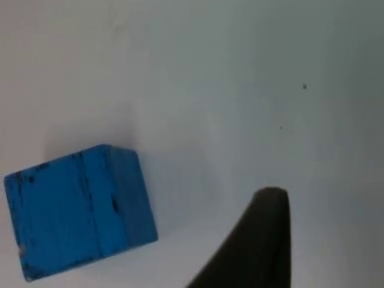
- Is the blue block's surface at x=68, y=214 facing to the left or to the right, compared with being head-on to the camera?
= Left.
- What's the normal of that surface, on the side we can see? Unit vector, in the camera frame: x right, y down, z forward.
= [-0.21, -0.11, -0.97]
